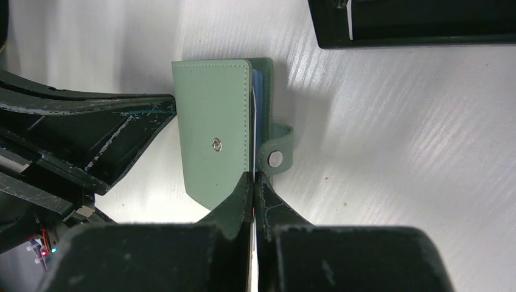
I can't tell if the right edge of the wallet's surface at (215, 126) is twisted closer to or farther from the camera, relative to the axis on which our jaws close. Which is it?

Closer

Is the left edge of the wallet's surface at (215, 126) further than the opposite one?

Yes

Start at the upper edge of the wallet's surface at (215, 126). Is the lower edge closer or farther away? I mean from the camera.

Farther away

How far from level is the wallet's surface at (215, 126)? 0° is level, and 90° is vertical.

16 degrees

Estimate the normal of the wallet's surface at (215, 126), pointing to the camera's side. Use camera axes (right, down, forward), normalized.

(-0.68, 0.19, -0.70)

